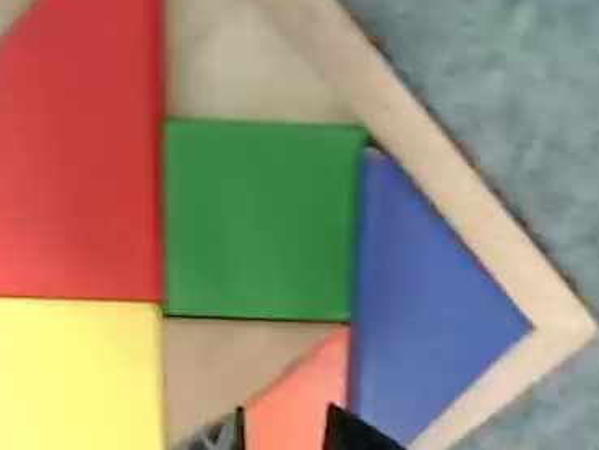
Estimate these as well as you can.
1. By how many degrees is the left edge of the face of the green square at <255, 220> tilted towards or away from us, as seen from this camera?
4 degrees away.
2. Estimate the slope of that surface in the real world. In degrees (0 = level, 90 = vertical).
4 degrees.
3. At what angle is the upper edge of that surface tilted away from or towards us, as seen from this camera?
13 degrees towards.
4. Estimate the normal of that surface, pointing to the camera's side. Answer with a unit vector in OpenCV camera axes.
[-0.01, 0.23, -0.97]
